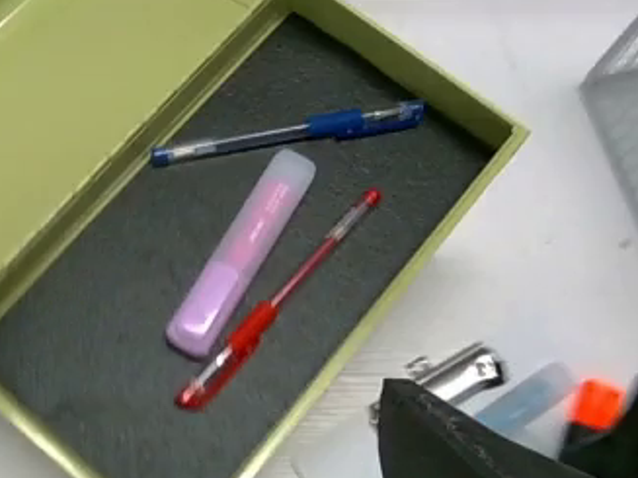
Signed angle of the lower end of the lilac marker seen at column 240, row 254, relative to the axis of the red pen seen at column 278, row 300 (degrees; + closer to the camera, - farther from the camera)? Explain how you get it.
Ends: lower column 181, row 351; upper column 300, row 154
Axis, upper to lower (right, down, forward): x=-0.43, y=0.78, z=-0.46
Other ends: lower column 183, row 409; upper column 376, row 189
Other axis, upper to lower: x=-0.60, y=0.69, z=-0.41
Result: 4
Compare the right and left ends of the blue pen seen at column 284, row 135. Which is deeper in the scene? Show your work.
Ends: left column 150, row 157; right column 425, row 112
Axis, right to left (right, down, forward): x=-0.97, y=0.16, z=-0.19
Result: right
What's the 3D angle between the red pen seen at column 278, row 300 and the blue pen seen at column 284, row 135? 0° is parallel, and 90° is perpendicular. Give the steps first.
Ends: upper column 376, row 189; lower column 183, row 409
Axis, lower to upper (right, down, forward): x=0.60, y=-0.69, z=0.41
Other ends: right column 425, row 112; left column 150, row 157
Other axis, left to right: x=0.97, y=-0.16, z=0.19
Result: 40 degrees
